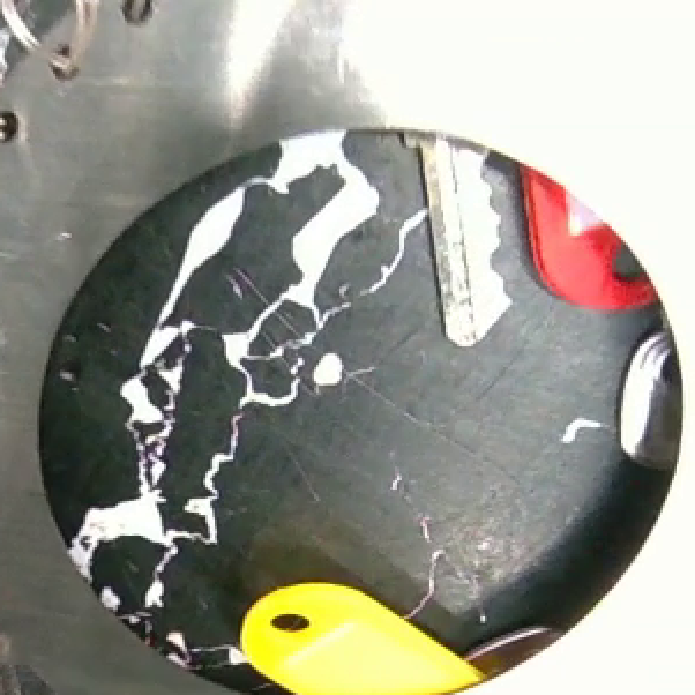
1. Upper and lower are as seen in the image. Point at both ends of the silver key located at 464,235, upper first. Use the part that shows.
447,122 and 479,344
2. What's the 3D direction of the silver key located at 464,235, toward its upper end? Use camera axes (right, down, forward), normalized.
(-0.21, -0.96, -0.21)
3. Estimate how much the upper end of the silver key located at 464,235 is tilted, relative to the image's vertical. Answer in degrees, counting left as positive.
8
